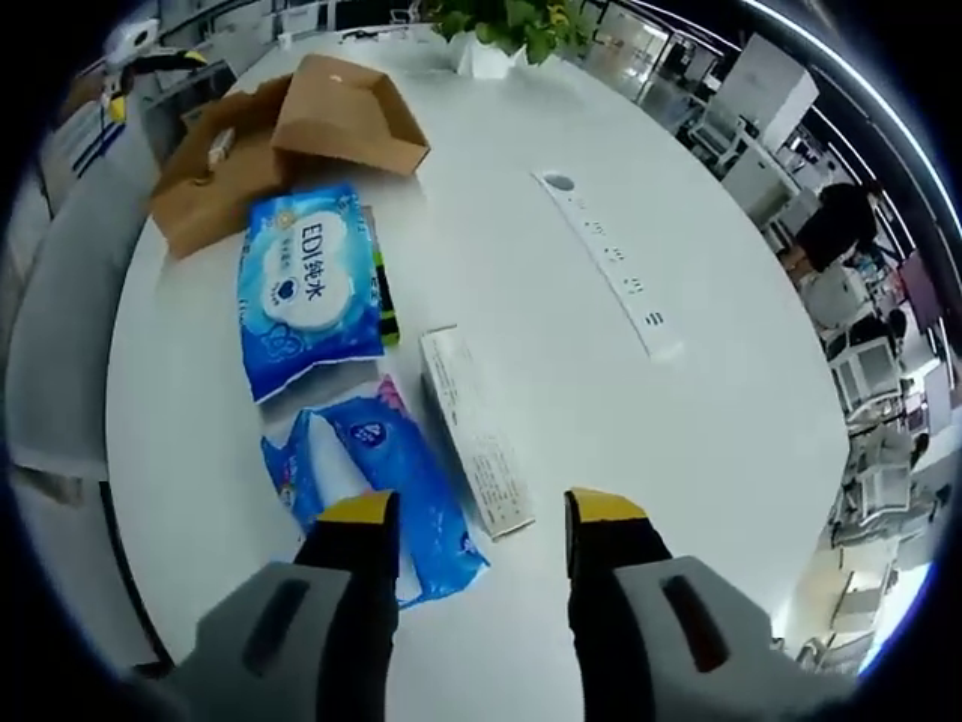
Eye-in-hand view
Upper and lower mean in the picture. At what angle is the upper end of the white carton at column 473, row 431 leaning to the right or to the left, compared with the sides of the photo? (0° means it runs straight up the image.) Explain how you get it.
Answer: Ends: upper column 434, row 330; lower column 515, row 530
Result: left by 22°
